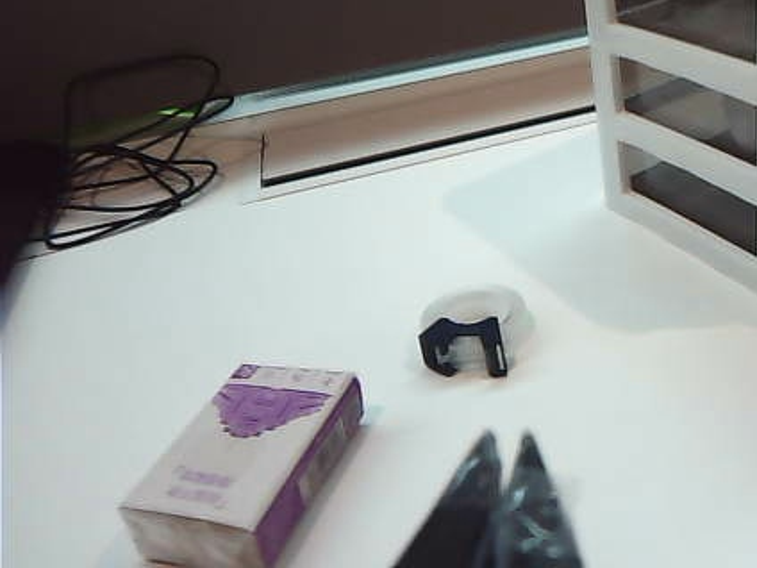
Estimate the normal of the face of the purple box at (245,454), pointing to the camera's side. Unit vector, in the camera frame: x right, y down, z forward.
[-0.18, -0.80, -0.57]

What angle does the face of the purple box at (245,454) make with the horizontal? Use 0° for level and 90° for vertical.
2 degrees

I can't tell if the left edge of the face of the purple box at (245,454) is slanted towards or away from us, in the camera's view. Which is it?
Away

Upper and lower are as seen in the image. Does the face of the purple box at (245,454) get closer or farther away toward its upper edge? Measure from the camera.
Farther away

